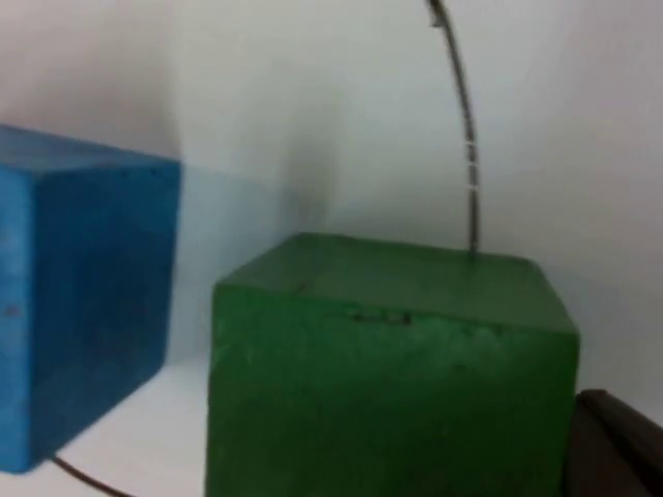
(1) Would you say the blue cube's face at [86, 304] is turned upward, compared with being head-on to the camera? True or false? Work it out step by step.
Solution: Normal (right, down, forward): (0.96, 0.16, -0.22)
Result: False.
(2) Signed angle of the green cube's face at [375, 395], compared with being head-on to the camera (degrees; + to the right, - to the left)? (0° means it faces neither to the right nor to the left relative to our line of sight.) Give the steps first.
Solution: Normal (right, down, forward): (-0.20, 0.11, -0.97)
Result: -8
